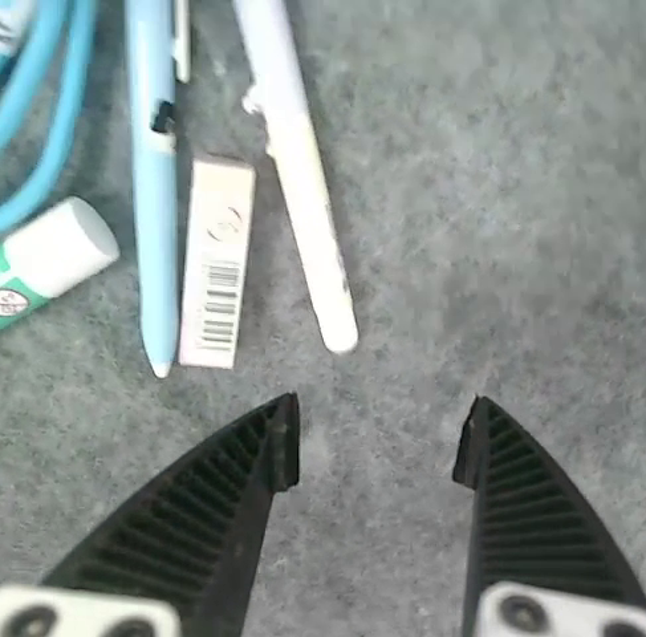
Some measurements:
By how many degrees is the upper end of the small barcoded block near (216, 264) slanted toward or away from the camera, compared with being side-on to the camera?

toward by 16°

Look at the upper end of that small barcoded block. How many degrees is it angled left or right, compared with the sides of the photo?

right by 7°

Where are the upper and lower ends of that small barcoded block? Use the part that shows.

(228, 159) and (204, 366)

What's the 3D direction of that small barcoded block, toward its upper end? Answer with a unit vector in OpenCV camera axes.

(0.17, -0.93, -0.33)

